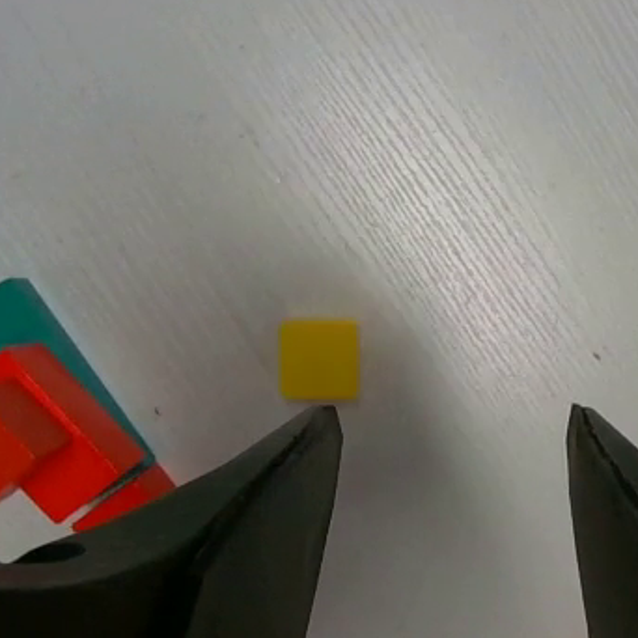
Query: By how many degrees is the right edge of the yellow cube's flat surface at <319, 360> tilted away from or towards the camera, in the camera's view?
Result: 5° towards
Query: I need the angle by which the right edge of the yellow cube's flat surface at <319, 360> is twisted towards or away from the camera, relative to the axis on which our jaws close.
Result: 8° away
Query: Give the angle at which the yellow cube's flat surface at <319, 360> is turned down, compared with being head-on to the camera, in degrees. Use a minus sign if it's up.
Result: 7
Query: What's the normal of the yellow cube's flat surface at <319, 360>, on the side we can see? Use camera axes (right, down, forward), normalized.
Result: [-0.08, 0.06, -0.99]
